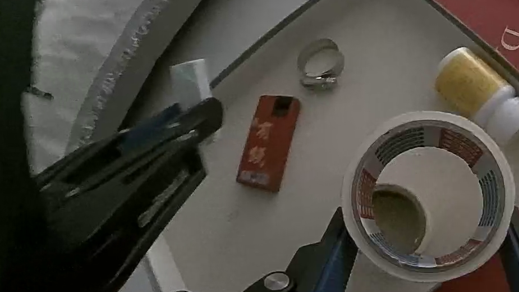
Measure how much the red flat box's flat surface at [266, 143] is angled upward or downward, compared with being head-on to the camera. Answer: upward by 22°
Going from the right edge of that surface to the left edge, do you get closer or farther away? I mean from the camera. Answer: farther away
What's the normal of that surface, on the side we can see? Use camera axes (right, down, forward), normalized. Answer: x=-0.47, y=-0.32, z=-0.82
